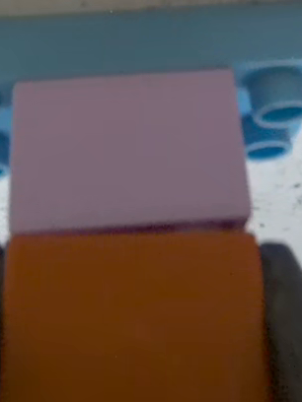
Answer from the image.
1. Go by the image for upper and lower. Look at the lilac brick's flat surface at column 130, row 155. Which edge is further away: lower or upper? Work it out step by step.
Normal (right, down, forward): [0.03, -0.35, -0.94]
Result: upper
